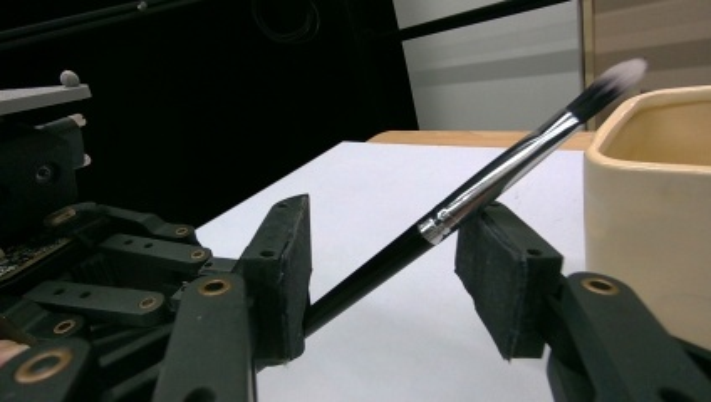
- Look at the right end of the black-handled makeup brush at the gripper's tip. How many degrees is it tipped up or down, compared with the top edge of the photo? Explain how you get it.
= Ends: right (646, 62); left (300, 329)
Result: Up by 38°
